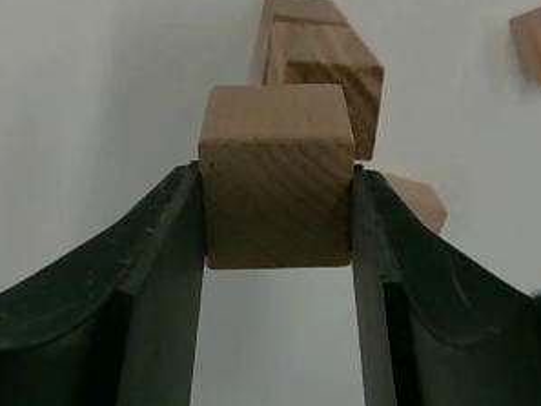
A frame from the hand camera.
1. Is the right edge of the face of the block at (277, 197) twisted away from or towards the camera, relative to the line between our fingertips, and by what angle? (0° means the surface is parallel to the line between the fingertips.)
1° away from the camera
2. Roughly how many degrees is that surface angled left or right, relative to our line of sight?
1° left
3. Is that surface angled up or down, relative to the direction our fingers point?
up
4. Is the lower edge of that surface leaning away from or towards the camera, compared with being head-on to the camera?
away from the camera
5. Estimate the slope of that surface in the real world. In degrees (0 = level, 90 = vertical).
5°
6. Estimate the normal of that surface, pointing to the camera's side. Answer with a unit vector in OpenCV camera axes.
[-0.02, 0.46, -0.89]
